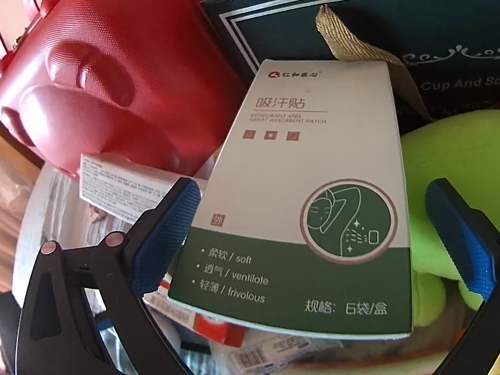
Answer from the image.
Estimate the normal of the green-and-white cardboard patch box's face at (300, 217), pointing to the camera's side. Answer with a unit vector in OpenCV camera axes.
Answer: (-0.25, -0.53, -0.81)
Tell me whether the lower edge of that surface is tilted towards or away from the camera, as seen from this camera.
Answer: Towards the camera
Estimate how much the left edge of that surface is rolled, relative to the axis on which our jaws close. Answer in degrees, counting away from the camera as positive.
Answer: 5
